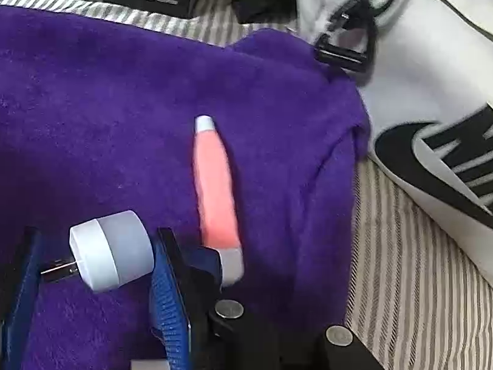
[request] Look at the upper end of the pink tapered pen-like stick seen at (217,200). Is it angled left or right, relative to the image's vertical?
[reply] left
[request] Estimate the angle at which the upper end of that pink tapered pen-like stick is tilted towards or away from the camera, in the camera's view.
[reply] 29° away from the camera
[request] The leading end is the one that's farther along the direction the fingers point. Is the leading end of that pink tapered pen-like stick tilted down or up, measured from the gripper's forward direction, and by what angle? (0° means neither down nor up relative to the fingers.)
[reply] 37° up
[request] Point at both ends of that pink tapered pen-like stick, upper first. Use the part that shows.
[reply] (199,116) and (231,284)
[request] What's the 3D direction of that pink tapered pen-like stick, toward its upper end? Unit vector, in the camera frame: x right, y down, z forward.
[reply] x=-0.23, y=-0.85, z=0.47
